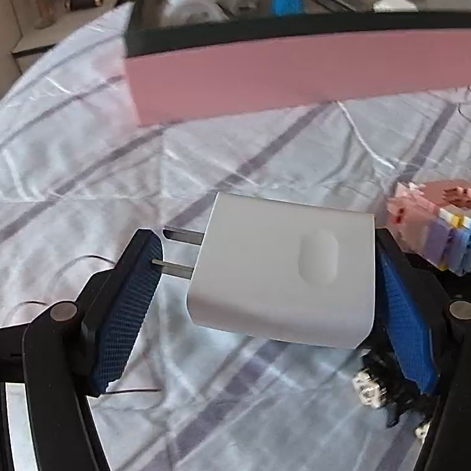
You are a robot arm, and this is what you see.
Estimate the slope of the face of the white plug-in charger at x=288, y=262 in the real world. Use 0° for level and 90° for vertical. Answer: 5°
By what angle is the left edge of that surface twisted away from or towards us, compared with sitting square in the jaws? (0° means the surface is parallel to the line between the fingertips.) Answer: away by 1°
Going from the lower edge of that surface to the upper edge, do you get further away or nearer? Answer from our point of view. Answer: further away
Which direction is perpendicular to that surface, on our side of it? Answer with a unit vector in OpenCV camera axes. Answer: [-0.06, -0.48, -0.88]
